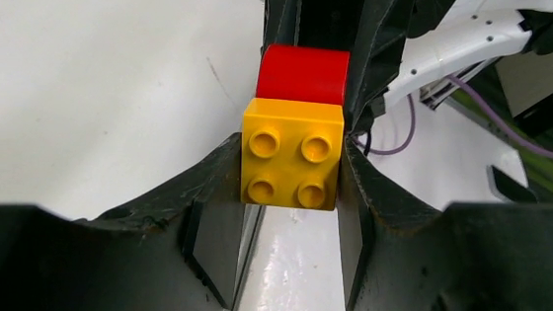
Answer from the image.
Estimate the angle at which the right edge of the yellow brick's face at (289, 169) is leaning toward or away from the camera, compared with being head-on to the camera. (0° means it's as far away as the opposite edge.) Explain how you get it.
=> Normal (right, down, forward): [-0.10, 0.37, -0.93]
Result: toward the camera by 4 degrees
